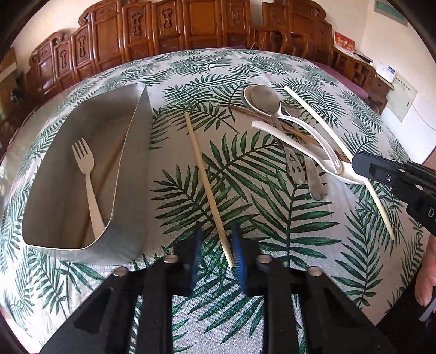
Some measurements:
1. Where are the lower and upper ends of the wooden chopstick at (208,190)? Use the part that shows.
(232,267) and (185,112)
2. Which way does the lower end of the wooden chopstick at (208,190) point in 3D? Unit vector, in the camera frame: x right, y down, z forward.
x=0.28, y=0.78, z=-0.55
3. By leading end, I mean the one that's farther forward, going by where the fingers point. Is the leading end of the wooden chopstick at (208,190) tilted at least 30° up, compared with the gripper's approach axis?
Yes.
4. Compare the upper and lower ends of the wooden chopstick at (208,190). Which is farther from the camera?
The upper end.
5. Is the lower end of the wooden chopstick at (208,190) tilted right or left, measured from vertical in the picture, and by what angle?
17° right.
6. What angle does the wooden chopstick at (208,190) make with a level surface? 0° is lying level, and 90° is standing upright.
0°.
